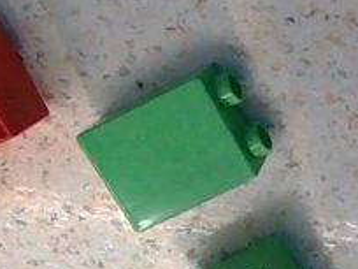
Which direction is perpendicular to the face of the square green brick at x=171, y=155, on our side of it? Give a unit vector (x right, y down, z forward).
x=-0.29, y=0.34, z=-0.90
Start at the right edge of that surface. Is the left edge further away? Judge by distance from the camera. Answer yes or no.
Yes
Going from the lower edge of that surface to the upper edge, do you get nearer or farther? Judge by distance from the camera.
Nearer
